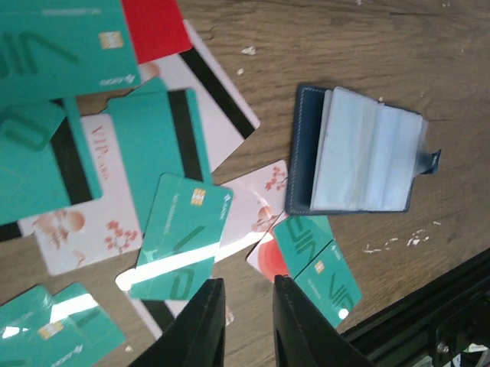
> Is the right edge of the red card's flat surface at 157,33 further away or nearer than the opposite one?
further away
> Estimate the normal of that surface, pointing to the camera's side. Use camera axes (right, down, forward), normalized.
x=0.47, y=0.14, z=-0.87
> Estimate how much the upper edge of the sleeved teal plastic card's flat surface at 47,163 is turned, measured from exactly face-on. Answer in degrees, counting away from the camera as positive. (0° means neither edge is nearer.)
-6
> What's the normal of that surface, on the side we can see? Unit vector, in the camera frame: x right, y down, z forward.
x=0.46, y=0.16, z=-0.87
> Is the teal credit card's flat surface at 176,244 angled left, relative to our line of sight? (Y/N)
N
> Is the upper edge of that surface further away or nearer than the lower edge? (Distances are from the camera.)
nearer
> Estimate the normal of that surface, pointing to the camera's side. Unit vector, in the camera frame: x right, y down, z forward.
x=0.46, y=0.15, z=-0.88
